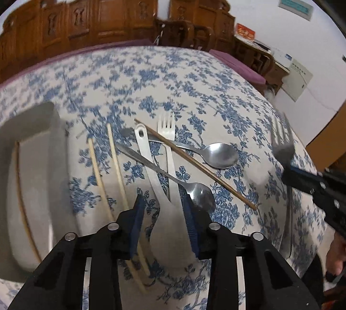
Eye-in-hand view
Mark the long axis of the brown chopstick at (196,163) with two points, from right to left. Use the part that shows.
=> (256,210) and (133,119)
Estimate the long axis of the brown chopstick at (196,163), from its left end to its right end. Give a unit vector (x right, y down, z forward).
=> [0.80, 0.58, -0.17]
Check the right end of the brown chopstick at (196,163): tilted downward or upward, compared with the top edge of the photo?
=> Downward
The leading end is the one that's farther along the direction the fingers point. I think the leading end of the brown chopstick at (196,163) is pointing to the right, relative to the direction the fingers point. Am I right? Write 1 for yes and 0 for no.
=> 0
